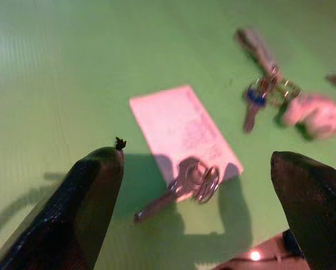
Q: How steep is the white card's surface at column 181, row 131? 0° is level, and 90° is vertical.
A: 1 deg.
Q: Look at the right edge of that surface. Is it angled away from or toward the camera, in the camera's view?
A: Away from the camera.
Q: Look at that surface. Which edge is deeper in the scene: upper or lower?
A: The upper edge.
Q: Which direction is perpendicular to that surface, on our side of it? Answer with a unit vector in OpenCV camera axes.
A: [0.11, -0.55, -0.82]
